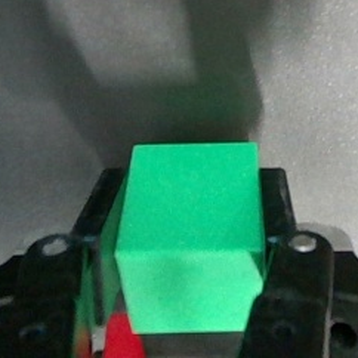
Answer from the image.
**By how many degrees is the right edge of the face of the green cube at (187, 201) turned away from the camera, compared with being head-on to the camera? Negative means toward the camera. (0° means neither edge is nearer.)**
-1

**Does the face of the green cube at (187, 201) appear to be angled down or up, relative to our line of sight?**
Up

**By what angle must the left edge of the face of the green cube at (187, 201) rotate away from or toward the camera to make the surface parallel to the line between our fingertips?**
Turn it 3 deg away from the camera

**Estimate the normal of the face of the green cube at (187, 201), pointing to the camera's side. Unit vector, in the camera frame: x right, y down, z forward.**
(-0.03, -0.64, -0.77)

